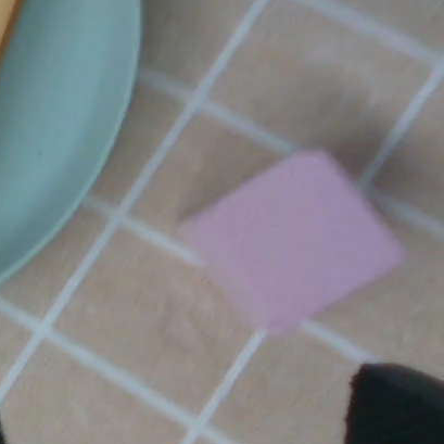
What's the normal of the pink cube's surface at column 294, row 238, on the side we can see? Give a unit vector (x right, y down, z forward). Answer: (0.15, -0.07, -0.99)
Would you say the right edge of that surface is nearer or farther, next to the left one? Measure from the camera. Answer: Farther.
